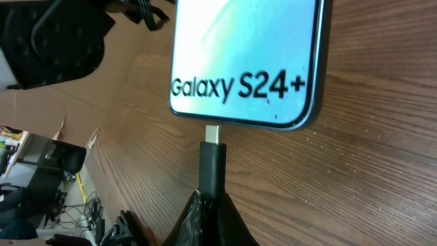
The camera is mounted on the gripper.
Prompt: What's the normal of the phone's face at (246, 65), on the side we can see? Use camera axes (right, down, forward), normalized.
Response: [-0.69, -0.05, -0.72]

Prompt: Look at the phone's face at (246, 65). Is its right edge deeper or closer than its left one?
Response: closer

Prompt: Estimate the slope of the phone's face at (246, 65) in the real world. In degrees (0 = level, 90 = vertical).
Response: 17°

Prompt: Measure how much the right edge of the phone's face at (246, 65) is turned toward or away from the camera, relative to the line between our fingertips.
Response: 44° toward the camera

